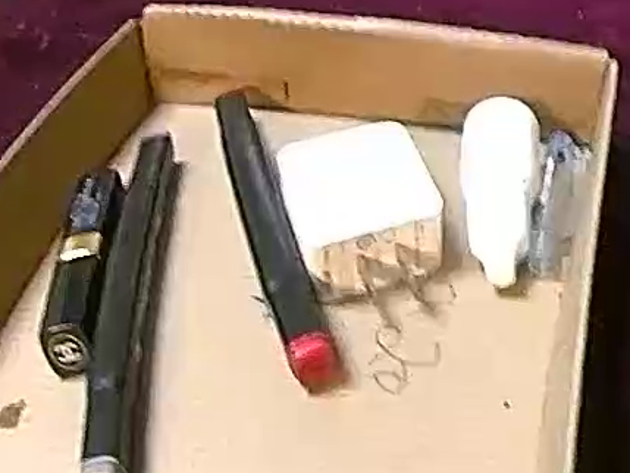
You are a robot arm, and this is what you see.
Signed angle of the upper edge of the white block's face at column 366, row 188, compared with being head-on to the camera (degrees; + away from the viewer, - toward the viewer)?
51

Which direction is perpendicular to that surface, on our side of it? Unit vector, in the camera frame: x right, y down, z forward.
[-0.10, -0.74, -0.66]

